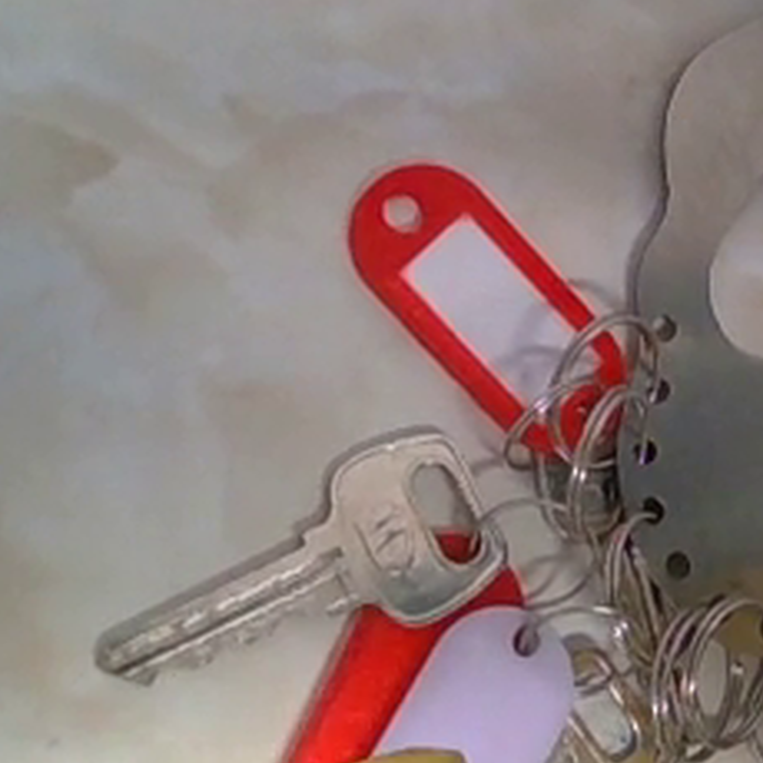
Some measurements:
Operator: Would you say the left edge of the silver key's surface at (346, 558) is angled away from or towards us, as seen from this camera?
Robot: Towards us
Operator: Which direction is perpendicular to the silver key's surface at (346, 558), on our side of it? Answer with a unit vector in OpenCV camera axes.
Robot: x=0.29, y=-0.14, z=-0.95
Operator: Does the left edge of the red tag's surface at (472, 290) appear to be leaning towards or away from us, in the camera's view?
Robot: Towards us
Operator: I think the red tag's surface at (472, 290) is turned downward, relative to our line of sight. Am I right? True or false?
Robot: False
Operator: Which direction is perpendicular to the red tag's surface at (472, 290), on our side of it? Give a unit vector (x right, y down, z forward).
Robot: x=0.30, y=-0.12, z=-0.95
